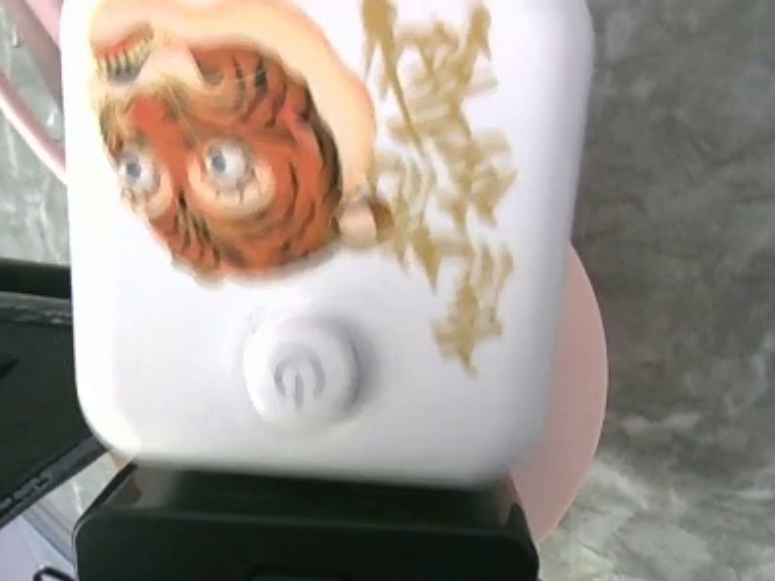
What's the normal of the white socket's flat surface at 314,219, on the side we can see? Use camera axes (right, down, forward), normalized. [-0.02, 0.16, -0.99]
